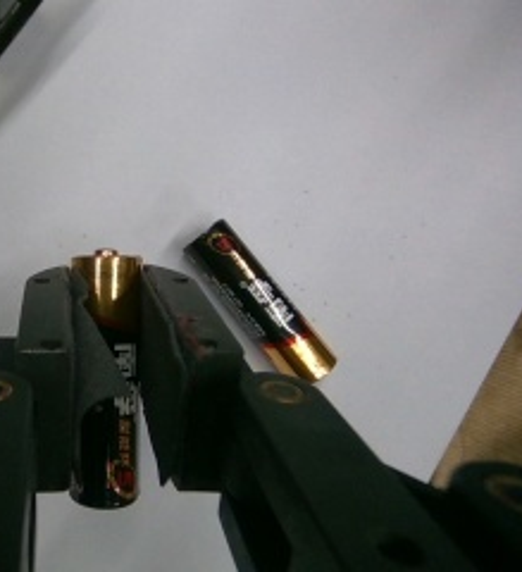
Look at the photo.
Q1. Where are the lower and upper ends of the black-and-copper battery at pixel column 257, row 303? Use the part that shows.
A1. column 318, row 378 and column 201, row 234

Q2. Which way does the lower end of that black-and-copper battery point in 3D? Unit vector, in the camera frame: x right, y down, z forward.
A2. (0.60, 0.78, 0.17)

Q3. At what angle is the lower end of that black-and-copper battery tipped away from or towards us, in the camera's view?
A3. 11 degrees away from us

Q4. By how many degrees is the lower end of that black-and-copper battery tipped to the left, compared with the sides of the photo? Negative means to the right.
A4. -39

